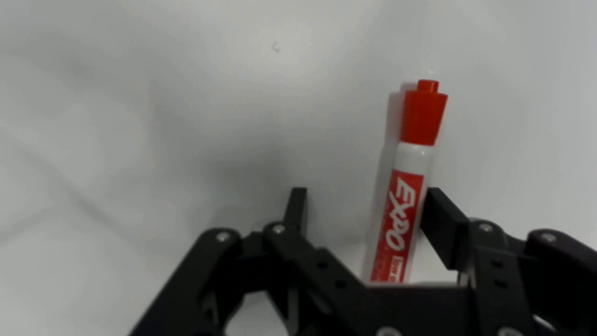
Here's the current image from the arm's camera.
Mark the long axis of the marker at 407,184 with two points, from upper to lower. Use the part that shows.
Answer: 429,80 and 386,288
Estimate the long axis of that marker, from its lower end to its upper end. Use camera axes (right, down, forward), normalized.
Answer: (0.13, -0.97, -0.21)
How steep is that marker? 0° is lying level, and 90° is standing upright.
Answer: 1 degree
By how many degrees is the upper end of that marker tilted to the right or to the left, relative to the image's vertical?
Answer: 12 degrees right
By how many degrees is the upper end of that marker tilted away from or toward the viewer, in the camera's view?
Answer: 13 degrees toward
